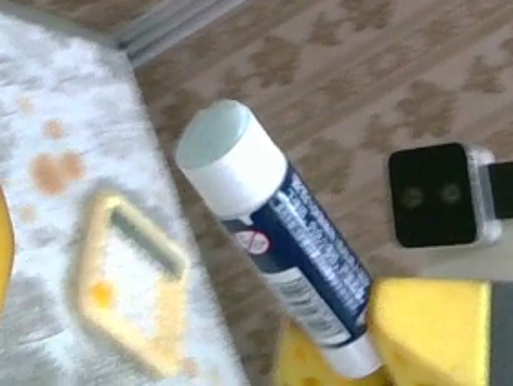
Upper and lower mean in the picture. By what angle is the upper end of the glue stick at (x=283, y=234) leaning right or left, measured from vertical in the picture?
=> left by 34°
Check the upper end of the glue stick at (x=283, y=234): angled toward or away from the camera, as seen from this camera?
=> toward
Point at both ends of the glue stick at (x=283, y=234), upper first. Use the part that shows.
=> (x=200, y=112) and (x=376, y=370)
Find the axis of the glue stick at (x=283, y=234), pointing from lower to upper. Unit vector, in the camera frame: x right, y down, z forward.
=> [-0.49, -0.69, -0.53]
